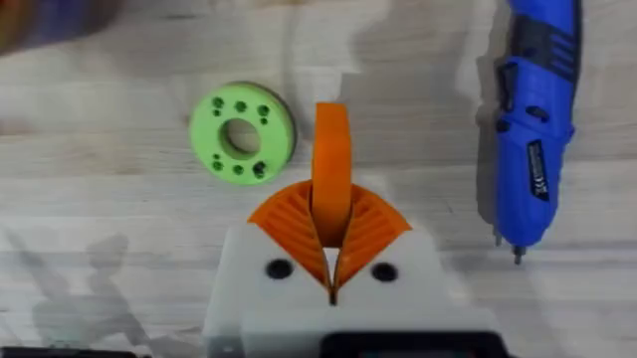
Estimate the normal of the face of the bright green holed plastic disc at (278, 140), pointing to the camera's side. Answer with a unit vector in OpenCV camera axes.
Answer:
[-0.12, 0.42, -0.90]
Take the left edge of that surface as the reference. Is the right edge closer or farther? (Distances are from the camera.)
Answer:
closer
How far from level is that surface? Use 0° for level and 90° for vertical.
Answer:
1°
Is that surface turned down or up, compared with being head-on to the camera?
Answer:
down
